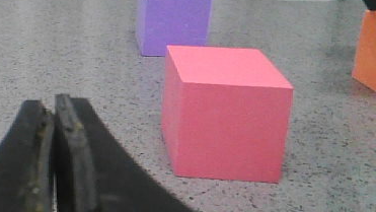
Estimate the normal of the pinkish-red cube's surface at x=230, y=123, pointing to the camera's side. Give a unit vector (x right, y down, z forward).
(0.14, 0.45, -0.88)
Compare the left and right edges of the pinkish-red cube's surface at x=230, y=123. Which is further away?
Right.
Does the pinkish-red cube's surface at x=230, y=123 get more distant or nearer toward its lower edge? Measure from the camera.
More distant.
